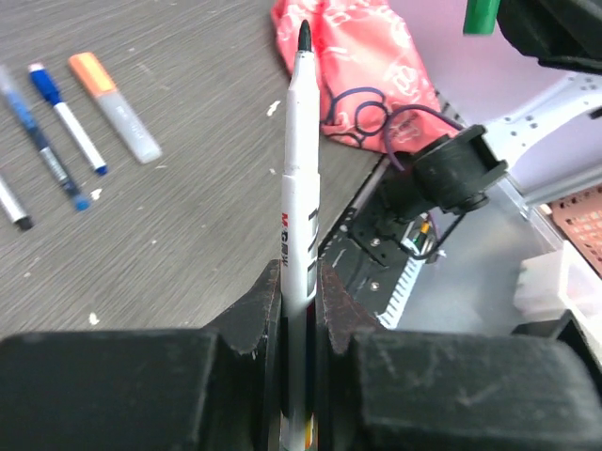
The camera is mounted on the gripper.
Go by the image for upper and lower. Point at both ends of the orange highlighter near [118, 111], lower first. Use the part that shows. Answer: [153, 161] and [77, 53]
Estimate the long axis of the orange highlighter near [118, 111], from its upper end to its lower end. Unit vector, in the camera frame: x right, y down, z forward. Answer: (0.57, 0.82, 0.07)
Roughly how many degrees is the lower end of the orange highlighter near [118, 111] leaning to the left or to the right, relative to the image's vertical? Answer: 35° right.
